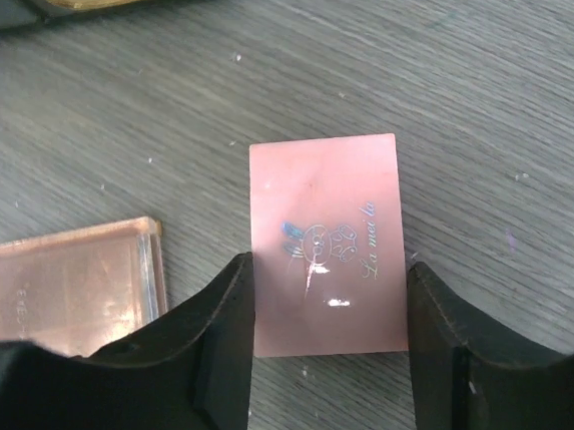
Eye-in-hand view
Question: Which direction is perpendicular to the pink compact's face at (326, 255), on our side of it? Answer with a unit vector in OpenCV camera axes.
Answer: (-0.19, -0.12, -0.97)

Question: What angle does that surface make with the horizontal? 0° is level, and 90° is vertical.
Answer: 2 degrees

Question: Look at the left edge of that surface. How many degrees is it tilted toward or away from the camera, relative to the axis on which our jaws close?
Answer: 4 degrees away

